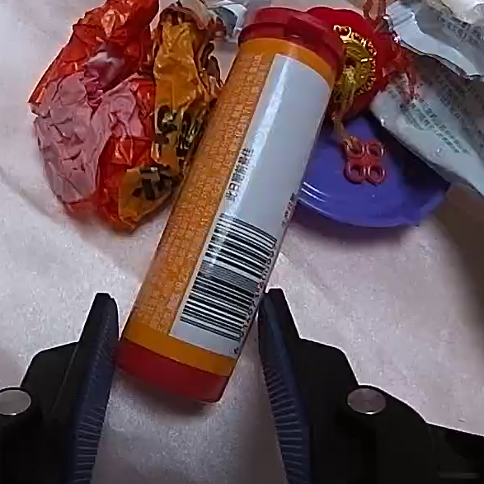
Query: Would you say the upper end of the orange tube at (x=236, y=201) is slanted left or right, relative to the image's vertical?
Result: Right.
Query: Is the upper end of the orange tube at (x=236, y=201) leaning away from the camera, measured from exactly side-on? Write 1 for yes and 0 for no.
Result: 1
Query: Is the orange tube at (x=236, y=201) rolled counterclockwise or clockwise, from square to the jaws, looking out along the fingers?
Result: Clockwise.
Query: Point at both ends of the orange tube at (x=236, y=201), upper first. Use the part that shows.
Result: (x=304, y=7) and (x=162, y=393)
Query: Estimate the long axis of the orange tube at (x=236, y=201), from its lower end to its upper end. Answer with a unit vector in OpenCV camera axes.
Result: [0.34, -0.93, 0.12]
